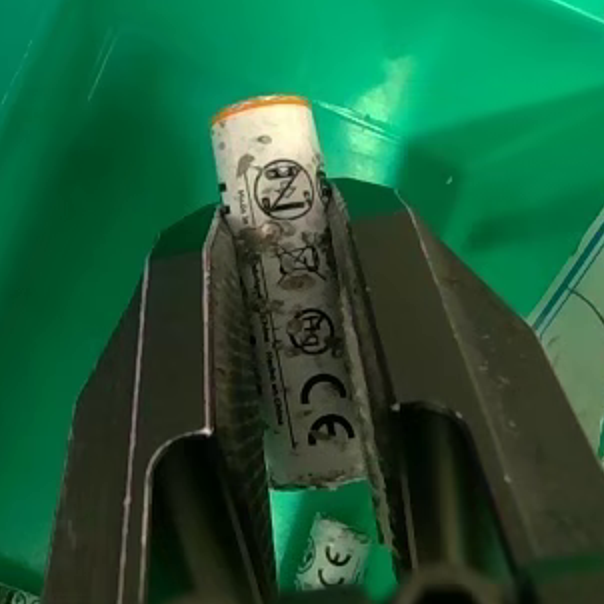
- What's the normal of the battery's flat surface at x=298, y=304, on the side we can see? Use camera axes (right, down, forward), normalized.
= [0.02, -0.12, -0.99]
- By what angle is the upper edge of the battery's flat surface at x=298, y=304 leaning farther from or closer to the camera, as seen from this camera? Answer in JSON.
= {"direction": "farther", "degrees": 7}
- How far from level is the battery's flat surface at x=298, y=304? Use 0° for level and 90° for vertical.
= 22°
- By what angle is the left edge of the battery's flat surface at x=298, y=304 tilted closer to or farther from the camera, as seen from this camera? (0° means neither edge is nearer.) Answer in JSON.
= {"direction": "closer", "degrees": 1}
